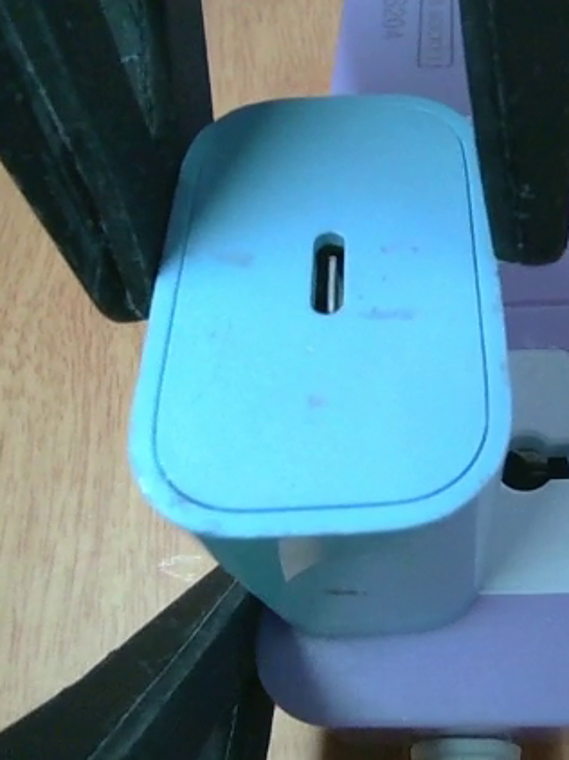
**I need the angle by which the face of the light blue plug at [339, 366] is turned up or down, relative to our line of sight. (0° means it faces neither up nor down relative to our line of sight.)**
up by 30 degrees

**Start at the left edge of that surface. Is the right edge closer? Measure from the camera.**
yes

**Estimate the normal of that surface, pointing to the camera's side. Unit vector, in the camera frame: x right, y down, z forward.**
[-0.21, -0.47, -0.85]

